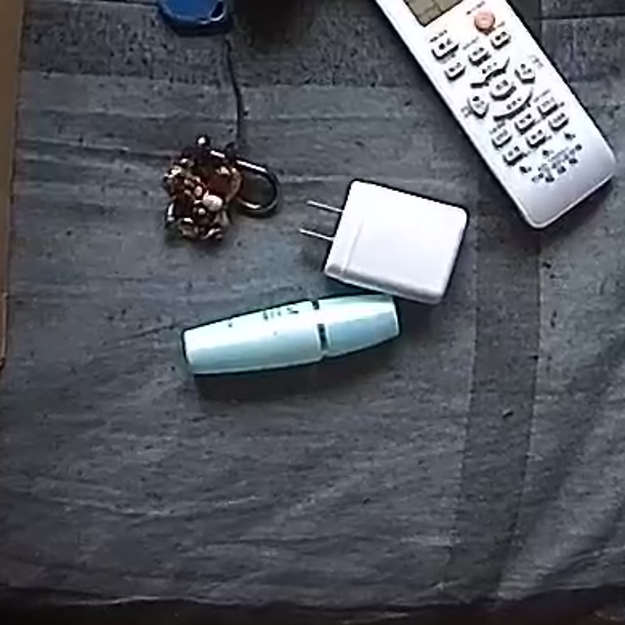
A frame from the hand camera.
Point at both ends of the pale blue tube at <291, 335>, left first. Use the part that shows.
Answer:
<184, 352> and <398, 314>
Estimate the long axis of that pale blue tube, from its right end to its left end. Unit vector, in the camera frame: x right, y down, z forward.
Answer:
x=-0.98, y=0.19, z=-0.02
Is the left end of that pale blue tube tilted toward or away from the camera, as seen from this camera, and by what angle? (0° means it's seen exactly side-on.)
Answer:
0°
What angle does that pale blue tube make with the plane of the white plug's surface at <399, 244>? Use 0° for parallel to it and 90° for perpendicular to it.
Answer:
2°
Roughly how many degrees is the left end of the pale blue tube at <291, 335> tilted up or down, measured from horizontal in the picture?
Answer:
down by 10°
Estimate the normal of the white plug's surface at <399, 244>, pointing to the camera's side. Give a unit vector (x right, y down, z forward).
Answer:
x=0.00, y=0.04, z=-1.00
